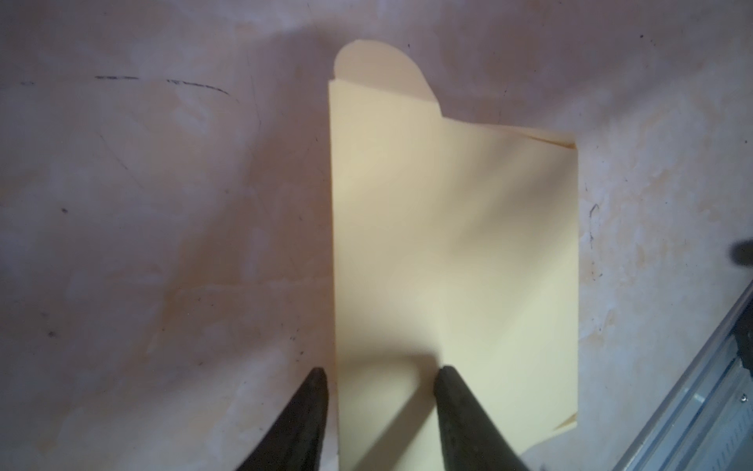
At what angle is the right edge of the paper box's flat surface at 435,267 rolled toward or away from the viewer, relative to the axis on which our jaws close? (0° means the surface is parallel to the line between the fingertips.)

27° away

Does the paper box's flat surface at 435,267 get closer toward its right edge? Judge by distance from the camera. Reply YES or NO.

NO

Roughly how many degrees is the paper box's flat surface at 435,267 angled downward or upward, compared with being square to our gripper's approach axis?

25° up

